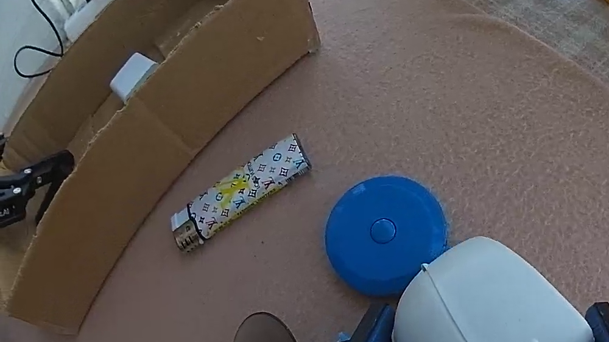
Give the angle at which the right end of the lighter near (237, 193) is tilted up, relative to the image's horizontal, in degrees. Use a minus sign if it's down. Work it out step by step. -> Ends: right (303, 148); left (175, 242)
Result: 36
